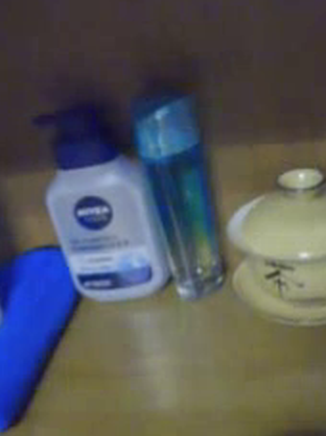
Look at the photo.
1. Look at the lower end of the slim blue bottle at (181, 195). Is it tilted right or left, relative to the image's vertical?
Right
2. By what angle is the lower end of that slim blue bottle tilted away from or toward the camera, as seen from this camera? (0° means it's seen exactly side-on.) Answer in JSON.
{"direction": "away", "degrees": 23}
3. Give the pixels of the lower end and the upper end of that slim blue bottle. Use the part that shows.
(208, 297) and (156, 93)
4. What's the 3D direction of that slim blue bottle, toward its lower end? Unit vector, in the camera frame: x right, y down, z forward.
[0.22, 0.88, 0.41]
